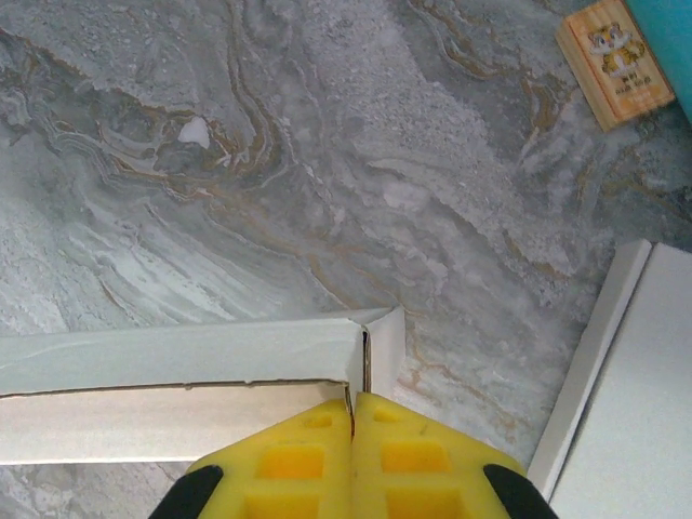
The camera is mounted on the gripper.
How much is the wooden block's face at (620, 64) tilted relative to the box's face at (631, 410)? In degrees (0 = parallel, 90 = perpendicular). 3°
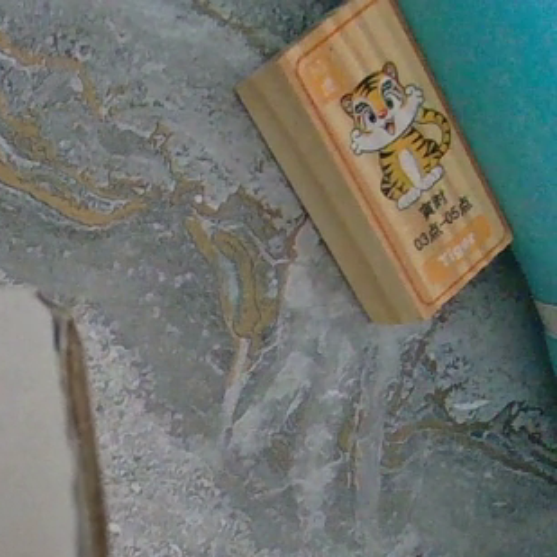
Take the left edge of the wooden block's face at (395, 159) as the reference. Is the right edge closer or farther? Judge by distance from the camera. farther
